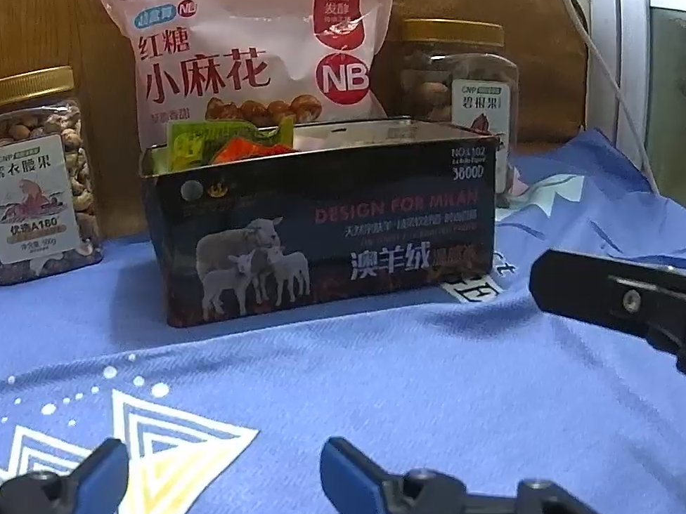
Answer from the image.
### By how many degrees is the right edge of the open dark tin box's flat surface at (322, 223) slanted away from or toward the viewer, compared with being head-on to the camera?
Away by 18°

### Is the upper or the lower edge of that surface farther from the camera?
Lower

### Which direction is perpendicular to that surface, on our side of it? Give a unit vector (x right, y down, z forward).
x=0.33, y=0.32, z=-0.89

